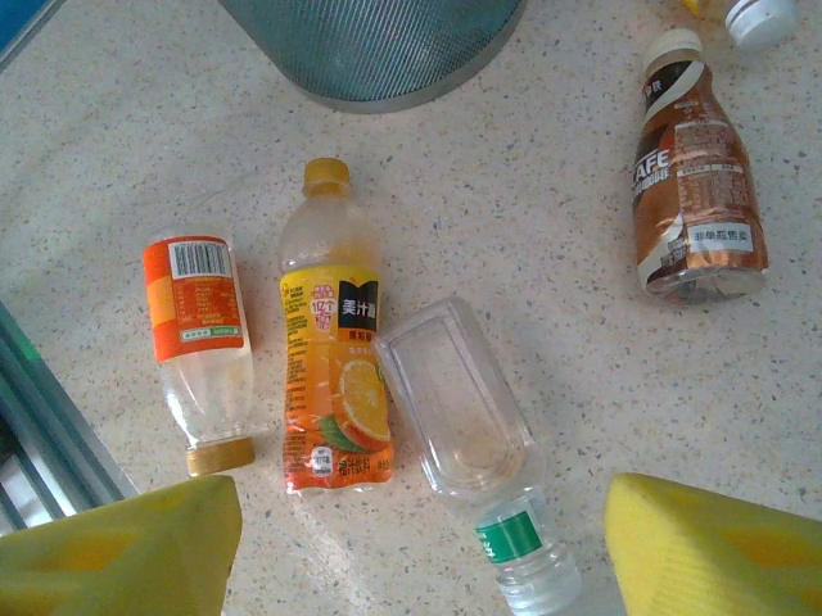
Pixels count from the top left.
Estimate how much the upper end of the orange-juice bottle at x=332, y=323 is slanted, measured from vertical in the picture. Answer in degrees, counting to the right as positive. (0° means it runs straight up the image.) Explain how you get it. Ends: upper x=325, y=158; lower x=341, y=489
Result: -3
